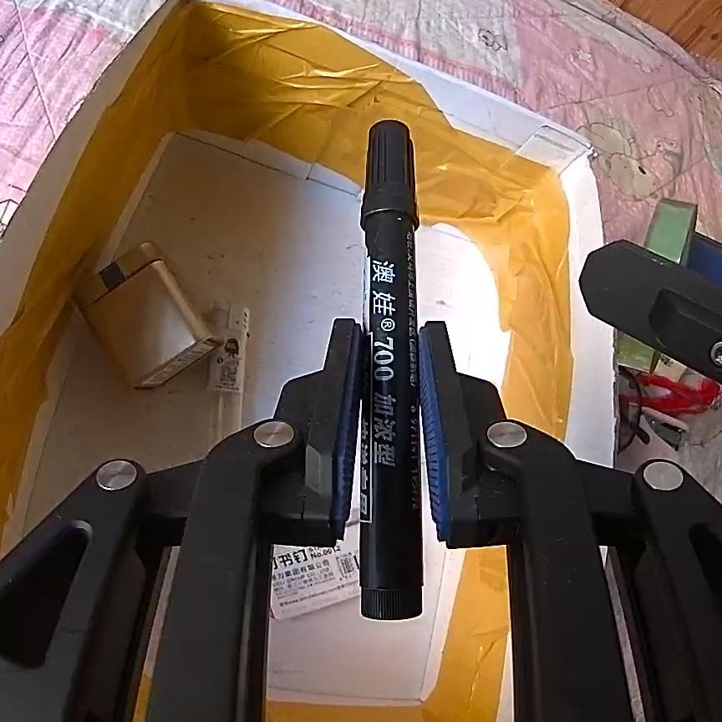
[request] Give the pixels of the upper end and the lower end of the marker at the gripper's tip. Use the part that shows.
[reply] (388, 119) and (394, 620)
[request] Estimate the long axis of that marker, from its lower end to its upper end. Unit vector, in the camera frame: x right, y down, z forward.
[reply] x=0.01, y=-0.97, z=0.25
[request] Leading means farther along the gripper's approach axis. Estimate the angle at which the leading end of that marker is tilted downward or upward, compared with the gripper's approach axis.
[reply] 42° up
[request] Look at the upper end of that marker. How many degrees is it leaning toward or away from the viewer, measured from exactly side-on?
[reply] 17° away
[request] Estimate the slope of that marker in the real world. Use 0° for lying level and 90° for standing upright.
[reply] 1°
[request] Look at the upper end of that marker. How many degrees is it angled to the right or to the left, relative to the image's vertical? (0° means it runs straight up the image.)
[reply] 1° left
